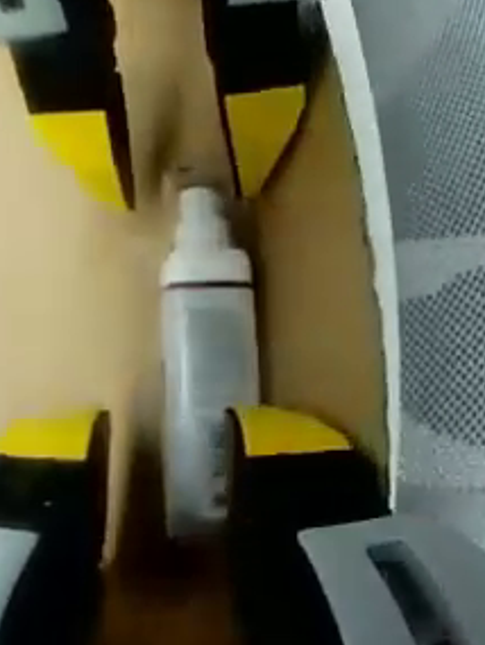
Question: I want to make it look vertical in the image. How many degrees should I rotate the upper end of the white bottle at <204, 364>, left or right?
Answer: turn it 2 degrees left

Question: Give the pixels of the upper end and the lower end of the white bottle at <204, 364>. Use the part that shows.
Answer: <210, 184> and <195, 542>

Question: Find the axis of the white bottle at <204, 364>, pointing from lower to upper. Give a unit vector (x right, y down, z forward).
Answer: (0.01, -0.98, 0.19)

